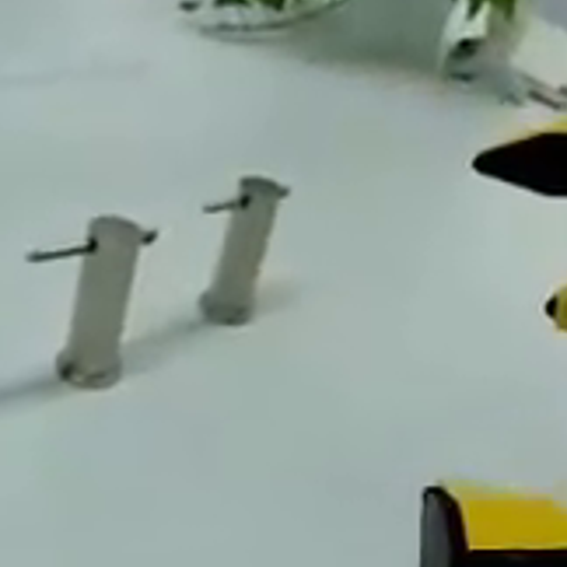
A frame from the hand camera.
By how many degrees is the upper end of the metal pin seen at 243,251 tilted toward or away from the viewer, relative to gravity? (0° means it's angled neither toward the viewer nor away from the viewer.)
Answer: 4° away
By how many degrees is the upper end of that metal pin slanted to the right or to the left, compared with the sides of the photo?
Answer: 15° right
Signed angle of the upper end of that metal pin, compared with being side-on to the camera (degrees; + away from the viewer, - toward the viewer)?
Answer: -25
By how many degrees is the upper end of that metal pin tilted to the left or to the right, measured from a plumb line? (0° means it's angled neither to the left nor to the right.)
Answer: 1° left
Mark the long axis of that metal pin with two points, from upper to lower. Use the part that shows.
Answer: 262,177 and 222,324
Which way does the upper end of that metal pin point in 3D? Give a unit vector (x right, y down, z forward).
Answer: (0.26, -0.86, -0.43)
